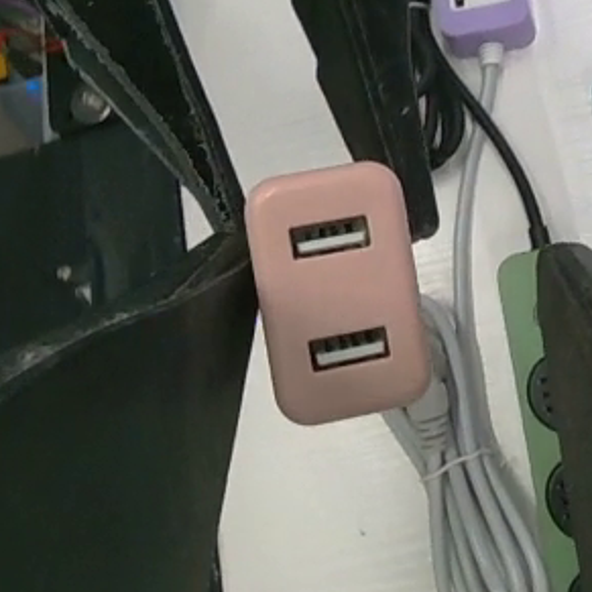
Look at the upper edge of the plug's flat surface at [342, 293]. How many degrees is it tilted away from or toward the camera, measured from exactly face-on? toward by 6 deg
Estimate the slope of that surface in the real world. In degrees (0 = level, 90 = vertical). 24 deg
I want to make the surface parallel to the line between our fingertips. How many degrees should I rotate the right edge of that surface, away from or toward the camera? turn it toward the camera by 6 deg
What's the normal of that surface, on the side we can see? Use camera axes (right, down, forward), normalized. (-0.04, 0.10, -0.99)
